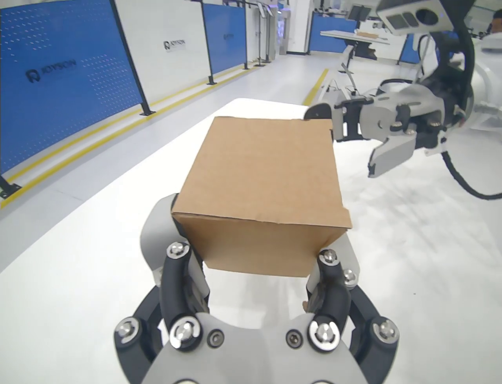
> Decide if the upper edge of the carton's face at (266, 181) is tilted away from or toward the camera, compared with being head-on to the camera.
Away from the camera
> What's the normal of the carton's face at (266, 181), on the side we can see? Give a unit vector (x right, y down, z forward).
x=-0.05, y=-0.65, z=-0.76
